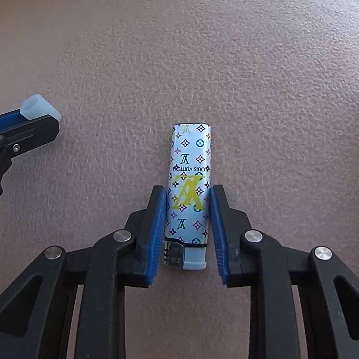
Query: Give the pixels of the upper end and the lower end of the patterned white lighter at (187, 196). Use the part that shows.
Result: (191, 122) and (183, 270)
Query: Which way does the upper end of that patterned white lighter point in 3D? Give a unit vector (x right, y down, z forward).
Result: [0.07, -0.98, 0.20]
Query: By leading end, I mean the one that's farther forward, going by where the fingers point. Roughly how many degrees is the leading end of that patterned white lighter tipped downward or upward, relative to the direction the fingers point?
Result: upward by 52°
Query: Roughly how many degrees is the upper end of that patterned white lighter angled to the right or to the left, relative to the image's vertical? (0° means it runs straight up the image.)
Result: to the right by 3°
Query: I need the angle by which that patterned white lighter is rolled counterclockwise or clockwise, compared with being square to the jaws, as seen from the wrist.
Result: clockwise by 4°
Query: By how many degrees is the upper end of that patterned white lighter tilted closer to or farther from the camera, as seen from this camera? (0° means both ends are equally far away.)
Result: farther from the camera by 8°
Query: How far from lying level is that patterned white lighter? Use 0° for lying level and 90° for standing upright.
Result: 4°
